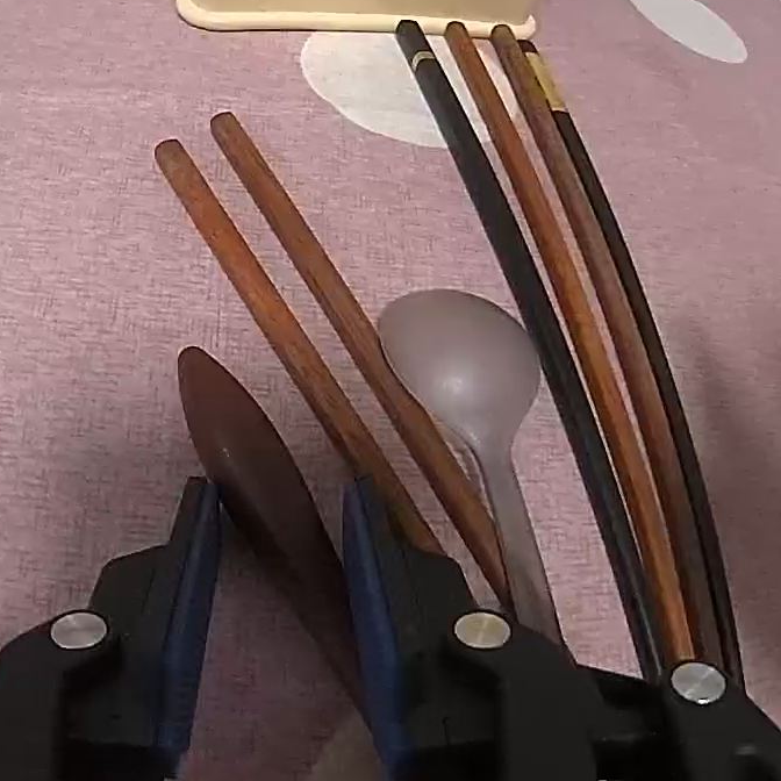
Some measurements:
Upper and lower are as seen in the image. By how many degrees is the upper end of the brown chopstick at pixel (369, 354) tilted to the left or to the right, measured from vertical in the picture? 32 degrees to the left
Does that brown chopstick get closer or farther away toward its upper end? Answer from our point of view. Farther away
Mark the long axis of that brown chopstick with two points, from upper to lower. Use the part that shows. (217, 114) and (515, 595)
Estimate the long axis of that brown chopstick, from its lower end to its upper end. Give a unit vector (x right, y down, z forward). x=-0.50, y=-0.81, z=0.29
